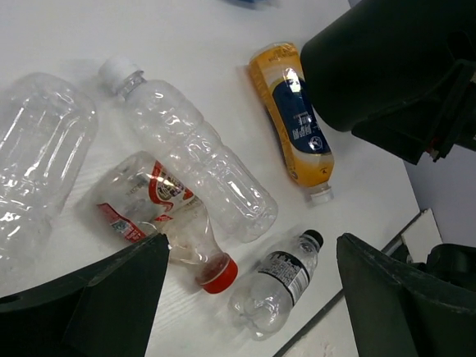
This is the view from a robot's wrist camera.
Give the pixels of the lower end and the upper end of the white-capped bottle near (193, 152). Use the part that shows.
(266, 231) and (107, 60)
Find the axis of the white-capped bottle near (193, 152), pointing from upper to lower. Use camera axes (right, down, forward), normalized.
[0.66, 0.73, 0.19]
